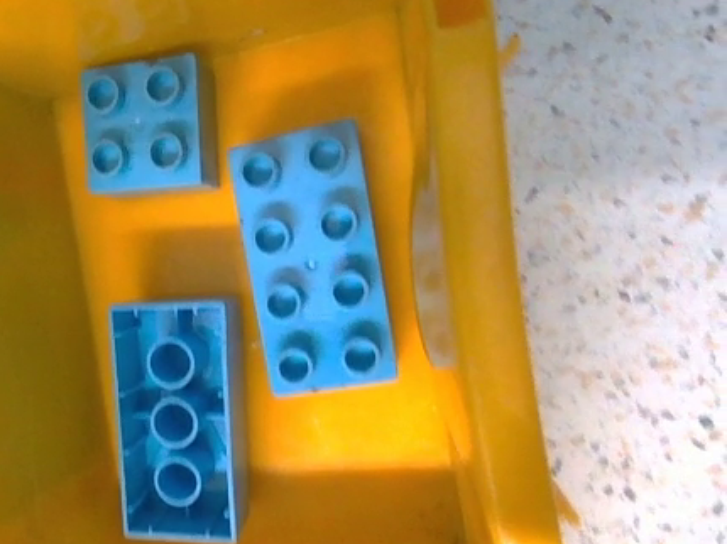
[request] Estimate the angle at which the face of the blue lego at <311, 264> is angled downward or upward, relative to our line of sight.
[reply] 0 degrees
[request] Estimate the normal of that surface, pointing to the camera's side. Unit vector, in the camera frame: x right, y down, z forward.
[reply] [-0.03, 0.01, -1.00]
